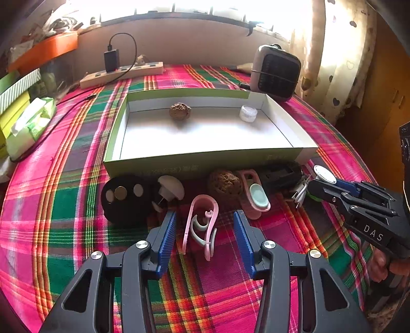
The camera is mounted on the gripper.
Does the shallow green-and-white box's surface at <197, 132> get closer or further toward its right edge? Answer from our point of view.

Further

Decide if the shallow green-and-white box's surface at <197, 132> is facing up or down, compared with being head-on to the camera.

Up

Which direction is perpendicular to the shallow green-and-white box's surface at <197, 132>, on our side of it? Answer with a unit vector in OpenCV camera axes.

(0.13, -0.64, -0.75)

